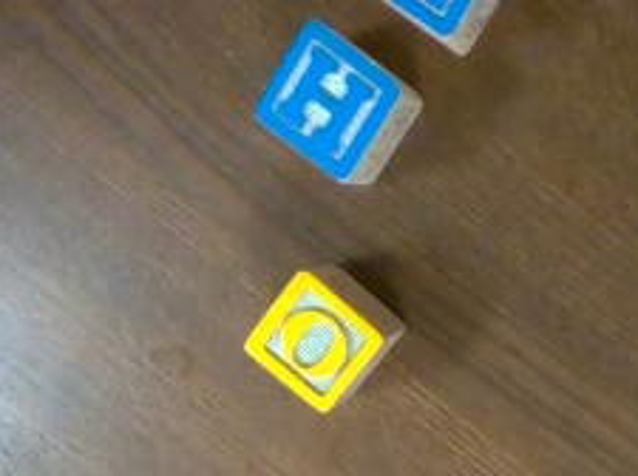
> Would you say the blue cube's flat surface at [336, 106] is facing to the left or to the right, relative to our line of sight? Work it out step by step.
Normal (right, down, forward): x=-0.29, y=0.03, z=-0.96
Result: Left
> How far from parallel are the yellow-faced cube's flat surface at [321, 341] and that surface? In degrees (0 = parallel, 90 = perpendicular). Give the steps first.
Normal (right, down, forward): x=-0.32, y=0.03, z=-0.95
Other normal: x=-0.29, y=0.03, z=-0.96
Result: 2 degrees
